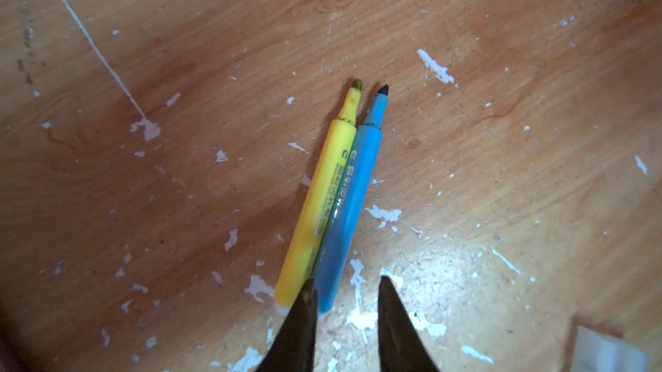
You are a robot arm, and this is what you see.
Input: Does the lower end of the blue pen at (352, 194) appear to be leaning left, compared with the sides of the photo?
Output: yes
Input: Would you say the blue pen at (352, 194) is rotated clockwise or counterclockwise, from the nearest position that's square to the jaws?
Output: clockwise
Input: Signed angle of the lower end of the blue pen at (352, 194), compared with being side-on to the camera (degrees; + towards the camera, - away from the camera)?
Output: -1
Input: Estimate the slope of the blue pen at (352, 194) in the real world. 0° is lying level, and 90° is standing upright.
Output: 1°
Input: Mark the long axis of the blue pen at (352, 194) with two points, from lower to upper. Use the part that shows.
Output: (315, 316) and (385, 85)
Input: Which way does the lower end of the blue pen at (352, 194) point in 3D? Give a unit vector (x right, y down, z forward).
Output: x=-0.32, y=0.95, z=0.02
